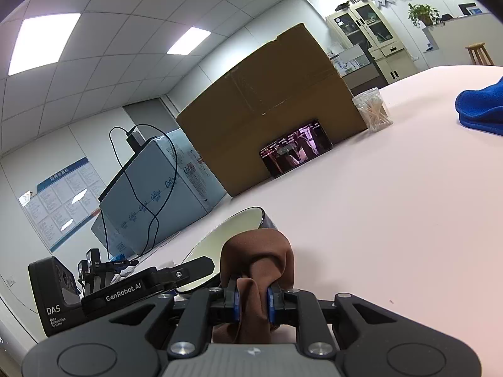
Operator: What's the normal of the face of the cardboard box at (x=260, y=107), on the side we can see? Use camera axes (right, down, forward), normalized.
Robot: (-0.32, 0.41, -0.86)
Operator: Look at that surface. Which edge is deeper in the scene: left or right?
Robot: The left edge.
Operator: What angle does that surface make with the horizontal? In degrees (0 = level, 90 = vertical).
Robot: 89 degrees.
